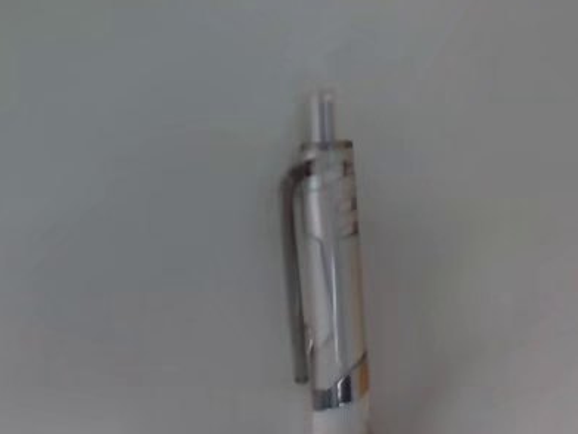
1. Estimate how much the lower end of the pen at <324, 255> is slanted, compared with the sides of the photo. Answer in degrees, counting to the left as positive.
-2
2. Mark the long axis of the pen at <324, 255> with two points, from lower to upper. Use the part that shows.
<331, 433> and <318, 91>
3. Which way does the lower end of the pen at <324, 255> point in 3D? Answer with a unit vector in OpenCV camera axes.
x=0.01, y=1.00, z=-0.03
